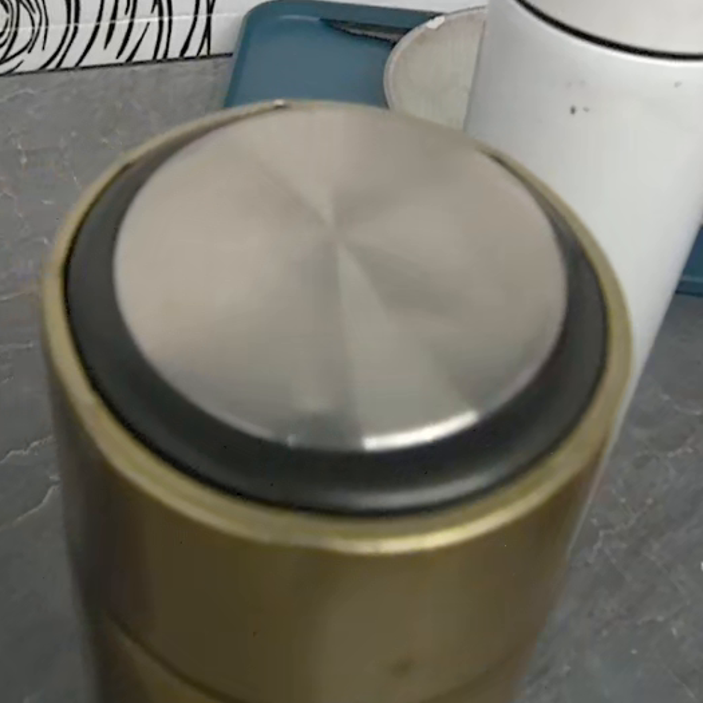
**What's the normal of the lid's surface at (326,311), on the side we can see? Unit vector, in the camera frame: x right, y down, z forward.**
[0.11, -0.62, -0.78]

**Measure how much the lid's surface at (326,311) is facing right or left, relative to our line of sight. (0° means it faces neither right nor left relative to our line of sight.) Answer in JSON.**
{"direction": "right", "degrees": 7}

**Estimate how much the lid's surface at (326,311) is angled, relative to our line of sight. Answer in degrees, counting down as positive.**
-41

